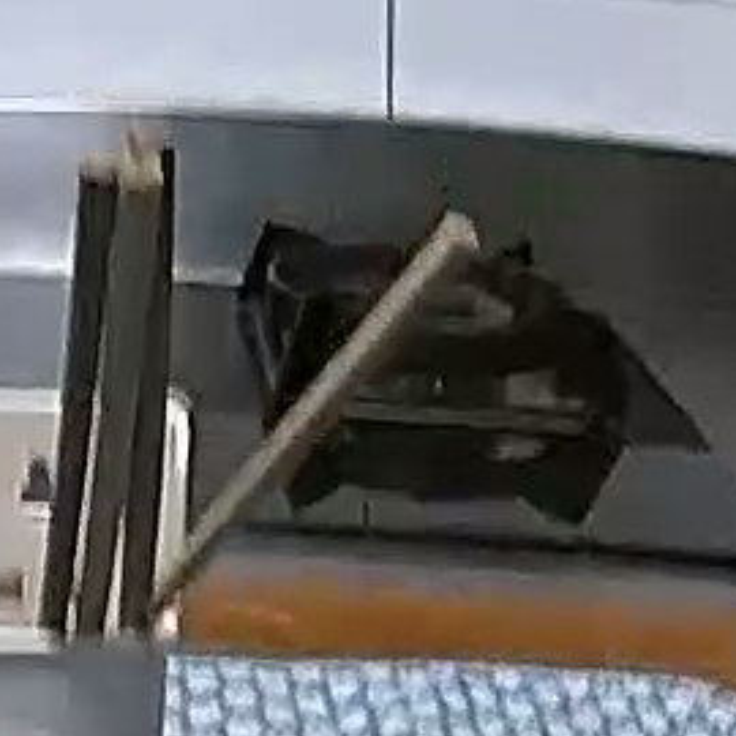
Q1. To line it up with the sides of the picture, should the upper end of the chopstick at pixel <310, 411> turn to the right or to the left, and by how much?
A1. Turn it to the left by 40°

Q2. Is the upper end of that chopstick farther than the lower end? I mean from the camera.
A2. No

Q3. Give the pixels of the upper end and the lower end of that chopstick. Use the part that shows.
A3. <468, 220> and <148, 602>

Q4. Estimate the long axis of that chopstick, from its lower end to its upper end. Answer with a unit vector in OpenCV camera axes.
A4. x=0.59, y=-0.68, z=-0.44

